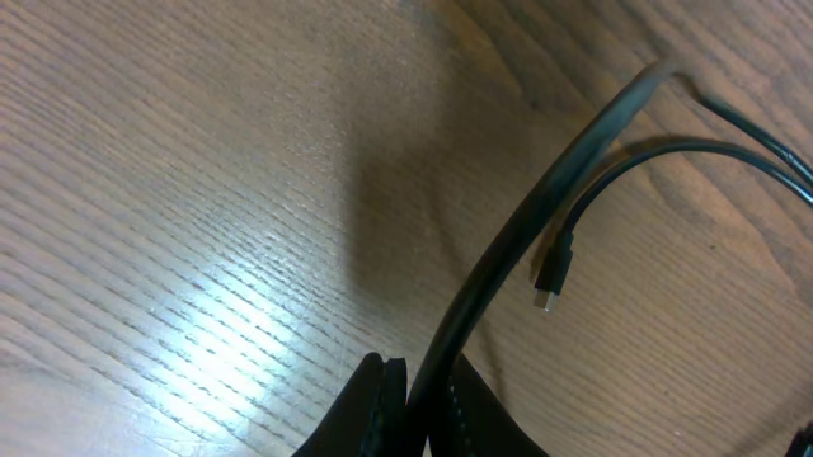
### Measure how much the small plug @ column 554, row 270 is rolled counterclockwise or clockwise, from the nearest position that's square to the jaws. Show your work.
Ends: upper column 566, row 231; lower column 541, row 309
Axis, lower to upper (right, down, forward): x=0.28, y=-0.96, z=-0.08
Fingers: x=0.01, y=-0.44, z=0.90
Result: 17 degrees clockwise

